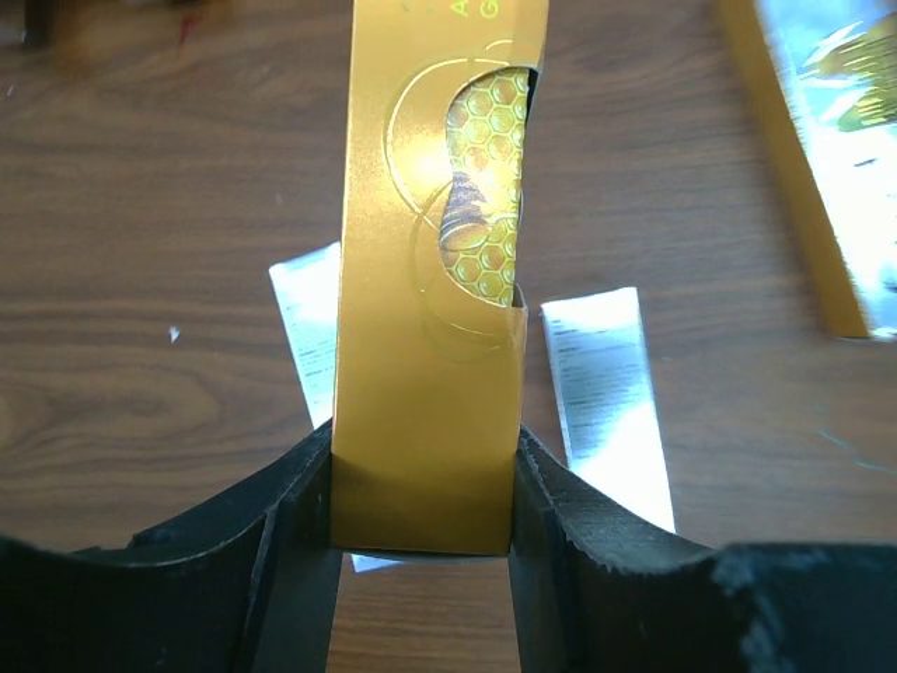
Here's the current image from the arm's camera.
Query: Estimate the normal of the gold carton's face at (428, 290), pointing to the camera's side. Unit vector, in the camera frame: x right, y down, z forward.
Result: [0.00, 0.02, -1.00]
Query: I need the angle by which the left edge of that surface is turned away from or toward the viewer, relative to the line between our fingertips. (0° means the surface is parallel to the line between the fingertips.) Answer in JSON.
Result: {"direction": "none", "degrees": 0}
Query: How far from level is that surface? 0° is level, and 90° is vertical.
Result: 12°.
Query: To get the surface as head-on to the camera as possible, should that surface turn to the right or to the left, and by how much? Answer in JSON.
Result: {"turn": "right", "degrees": 2}
